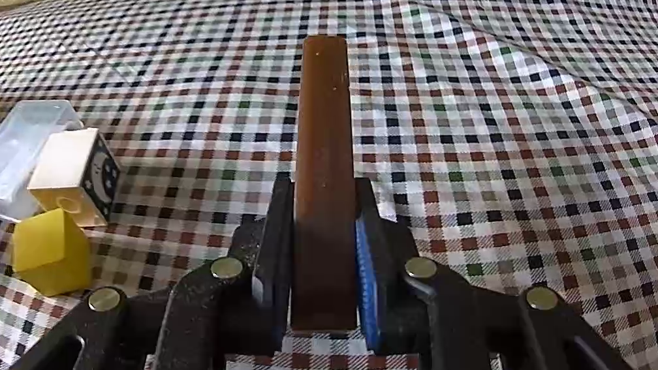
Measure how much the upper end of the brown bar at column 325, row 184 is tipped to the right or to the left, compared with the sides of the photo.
0 deg.
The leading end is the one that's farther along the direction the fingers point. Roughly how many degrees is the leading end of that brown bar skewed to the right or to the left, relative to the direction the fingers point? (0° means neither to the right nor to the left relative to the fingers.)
0 deg.
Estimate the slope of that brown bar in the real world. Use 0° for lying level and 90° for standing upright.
12 deg.
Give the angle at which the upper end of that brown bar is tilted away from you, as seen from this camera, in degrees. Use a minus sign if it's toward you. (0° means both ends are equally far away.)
28
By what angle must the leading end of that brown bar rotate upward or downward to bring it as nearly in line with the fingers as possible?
Turn it down by 37 deg.
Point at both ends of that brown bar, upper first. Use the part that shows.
column 324, row 36 and column 325, row 331
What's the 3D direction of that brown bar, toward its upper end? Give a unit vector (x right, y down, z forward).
x=-0.01, y=-0.91, z=0.41
